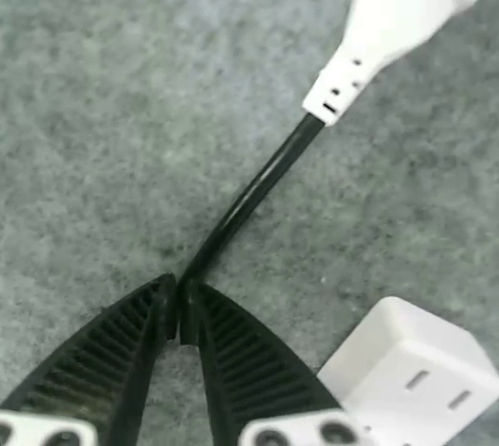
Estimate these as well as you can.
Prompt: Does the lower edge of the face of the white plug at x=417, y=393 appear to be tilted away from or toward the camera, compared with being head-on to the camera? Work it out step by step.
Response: Normal (right, down, forward): (-0.01, 0.33, -0.95)
Result: away

